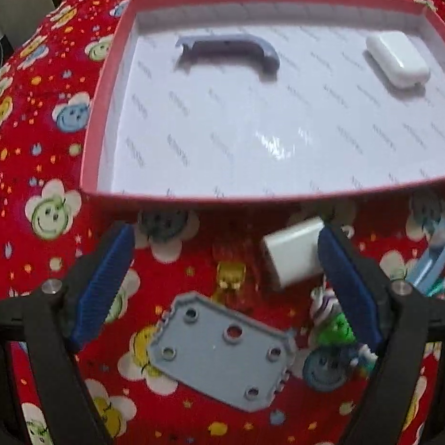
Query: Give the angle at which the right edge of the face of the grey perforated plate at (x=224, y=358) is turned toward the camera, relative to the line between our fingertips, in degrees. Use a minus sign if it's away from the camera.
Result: 4
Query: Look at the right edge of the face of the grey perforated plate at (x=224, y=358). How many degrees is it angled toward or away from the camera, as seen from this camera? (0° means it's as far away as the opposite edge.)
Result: toward the camera by 3°
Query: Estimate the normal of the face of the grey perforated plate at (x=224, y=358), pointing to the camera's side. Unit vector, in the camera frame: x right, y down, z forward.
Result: (-0.06, -0.36, -0.93)
